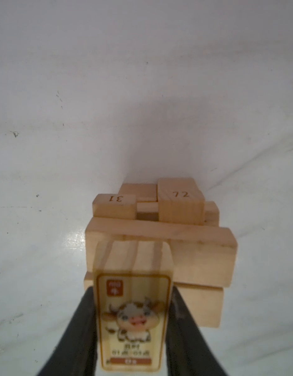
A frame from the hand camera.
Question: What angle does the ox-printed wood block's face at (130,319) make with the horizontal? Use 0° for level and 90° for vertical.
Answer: 8°

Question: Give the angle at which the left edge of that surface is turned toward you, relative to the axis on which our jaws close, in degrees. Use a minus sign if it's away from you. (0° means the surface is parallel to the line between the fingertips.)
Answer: -2

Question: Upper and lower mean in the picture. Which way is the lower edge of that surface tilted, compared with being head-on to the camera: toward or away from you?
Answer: away

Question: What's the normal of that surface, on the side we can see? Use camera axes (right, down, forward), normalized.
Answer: (0.05, 0.42, -0.91)

